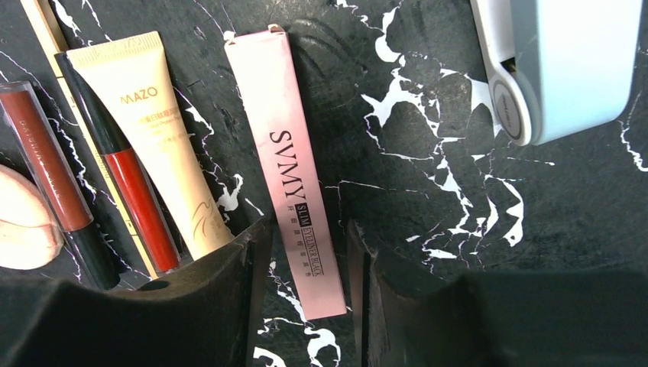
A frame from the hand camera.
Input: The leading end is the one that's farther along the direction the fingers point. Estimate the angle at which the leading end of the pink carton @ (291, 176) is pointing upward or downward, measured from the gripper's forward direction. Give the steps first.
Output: Ends: upper (253, 28); lower (329, 317)
Axis, lower to upper (right, down, forward): [-0.19, -0.88, -0.43]
Fingers: [-0.01, -0.76, 0.65]
Result: up by 66 deg
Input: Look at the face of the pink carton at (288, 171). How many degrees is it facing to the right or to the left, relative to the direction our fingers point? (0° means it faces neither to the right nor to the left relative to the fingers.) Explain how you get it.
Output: Normal (right, down, forward): [-0.04, 0.44, -0.90]
Fingers: [-0.01, -0.76, 0.65]
Result: left by 3 deg
